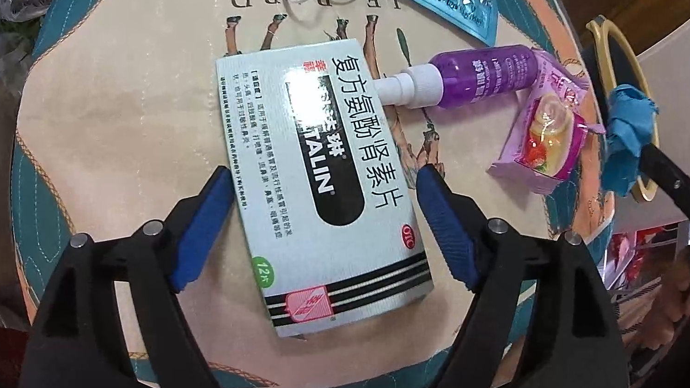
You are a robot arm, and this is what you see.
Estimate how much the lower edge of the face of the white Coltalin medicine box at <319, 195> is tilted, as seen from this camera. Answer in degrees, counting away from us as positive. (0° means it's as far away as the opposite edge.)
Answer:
-3
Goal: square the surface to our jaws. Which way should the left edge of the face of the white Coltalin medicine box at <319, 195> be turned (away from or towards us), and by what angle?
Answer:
turn it 7 degrees away from us
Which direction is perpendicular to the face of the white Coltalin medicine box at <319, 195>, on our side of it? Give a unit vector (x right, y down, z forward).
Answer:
[0.21, -0.06, -0.98]
